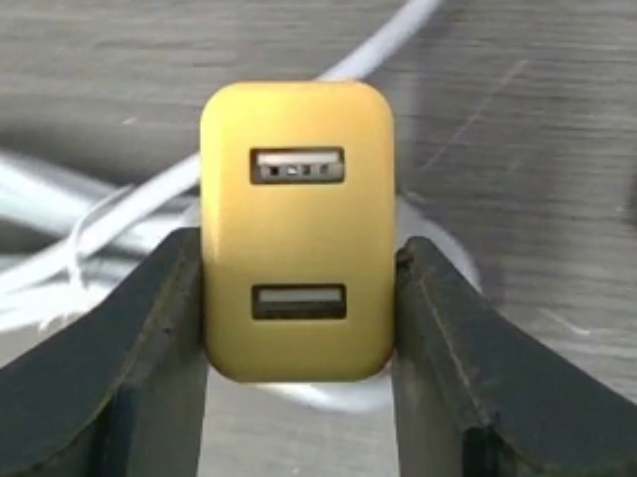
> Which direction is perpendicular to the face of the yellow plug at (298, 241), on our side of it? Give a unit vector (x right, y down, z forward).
(0.02, 0.16, -0.99)
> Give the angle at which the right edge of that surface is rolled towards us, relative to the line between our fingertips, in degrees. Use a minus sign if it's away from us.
-1
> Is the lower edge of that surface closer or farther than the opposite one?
farther
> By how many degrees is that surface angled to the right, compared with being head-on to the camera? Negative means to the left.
0
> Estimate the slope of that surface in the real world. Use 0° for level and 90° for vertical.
20 deg
